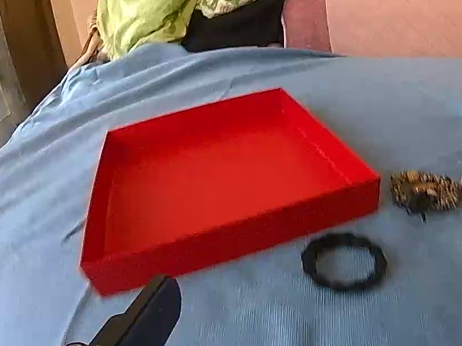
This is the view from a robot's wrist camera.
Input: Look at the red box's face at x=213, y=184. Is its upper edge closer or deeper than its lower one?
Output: deeper
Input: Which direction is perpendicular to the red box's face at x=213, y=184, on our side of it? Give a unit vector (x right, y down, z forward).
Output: x=-0.18, y=-0.81, z=-0.55
